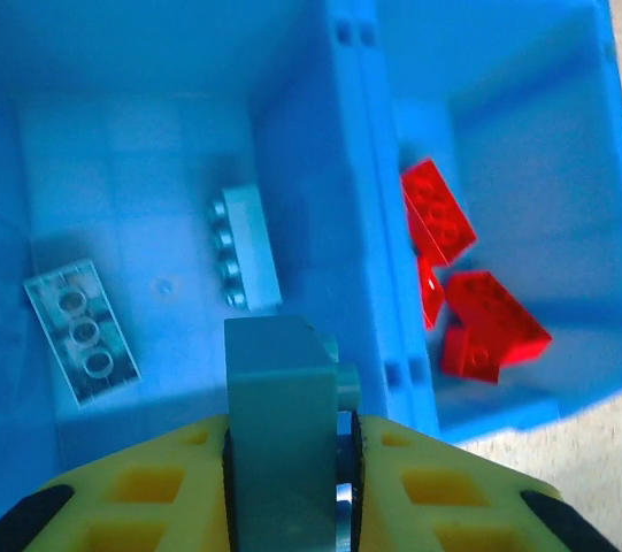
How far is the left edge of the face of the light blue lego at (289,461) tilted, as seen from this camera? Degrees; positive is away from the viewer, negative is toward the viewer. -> -7
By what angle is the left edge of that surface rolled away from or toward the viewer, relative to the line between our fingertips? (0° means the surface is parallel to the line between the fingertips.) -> 7° toward.
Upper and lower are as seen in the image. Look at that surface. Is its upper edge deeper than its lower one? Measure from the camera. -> No.
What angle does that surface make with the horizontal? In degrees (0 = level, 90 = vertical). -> 22°.
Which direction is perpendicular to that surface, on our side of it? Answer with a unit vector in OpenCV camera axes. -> (0.15, 0.23, -0.96)
